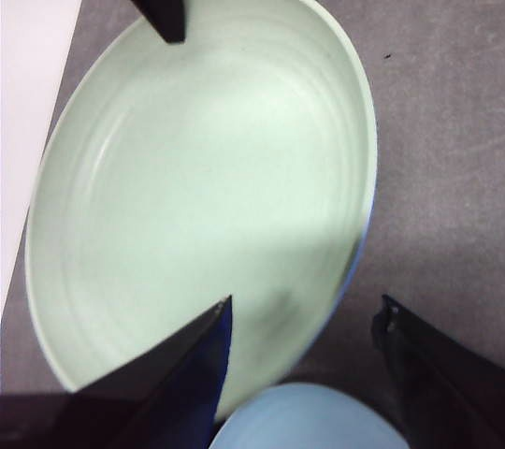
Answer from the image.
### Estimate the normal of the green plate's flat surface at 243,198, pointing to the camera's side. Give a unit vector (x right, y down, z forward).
[-0.50, -0.12, -0.86]

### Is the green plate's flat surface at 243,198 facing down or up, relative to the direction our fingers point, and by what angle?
Up by 28 degrees

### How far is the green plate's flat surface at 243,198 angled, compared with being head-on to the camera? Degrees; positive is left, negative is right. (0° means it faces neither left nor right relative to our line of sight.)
32

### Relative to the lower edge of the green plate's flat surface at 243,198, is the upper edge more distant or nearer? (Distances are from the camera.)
More distant

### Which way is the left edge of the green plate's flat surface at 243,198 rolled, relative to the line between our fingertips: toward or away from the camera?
Away

